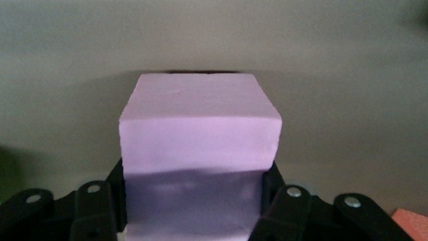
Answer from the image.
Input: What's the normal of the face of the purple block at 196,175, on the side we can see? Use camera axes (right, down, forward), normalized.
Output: x=0.09, y=0.44, z=-0.89
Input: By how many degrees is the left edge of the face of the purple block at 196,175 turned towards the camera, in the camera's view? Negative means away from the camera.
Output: 3
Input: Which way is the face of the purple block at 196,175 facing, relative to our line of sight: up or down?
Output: down
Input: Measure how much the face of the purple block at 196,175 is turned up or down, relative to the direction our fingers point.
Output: 9 deg down
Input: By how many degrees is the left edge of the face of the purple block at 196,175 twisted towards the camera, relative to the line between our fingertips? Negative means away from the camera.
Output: 6
